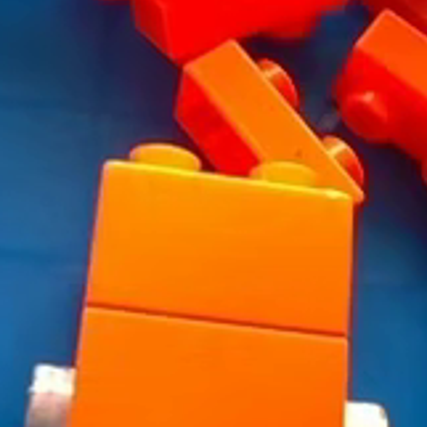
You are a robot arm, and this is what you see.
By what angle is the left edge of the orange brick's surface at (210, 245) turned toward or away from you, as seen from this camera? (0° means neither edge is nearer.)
toward by 8 degrees
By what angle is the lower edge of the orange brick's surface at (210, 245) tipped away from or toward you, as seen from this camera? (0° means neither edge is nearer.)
toward by 16 degrees
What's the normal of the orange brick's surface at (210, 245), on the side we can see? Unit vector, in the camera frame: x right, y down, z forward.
(0.14, -0.30, -0.94)
